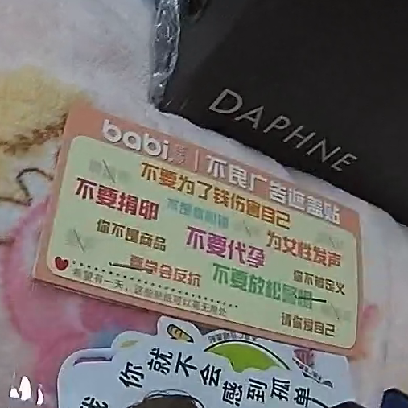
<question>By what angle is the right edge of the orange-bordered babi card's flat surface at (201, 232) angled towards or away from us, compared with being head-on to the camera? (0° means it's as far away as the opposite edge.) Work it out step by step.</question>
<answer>Normal (right, down, forward): x=0.53, y=-0.45, z=-0.72
Result: Away by 35 degrees</answer>
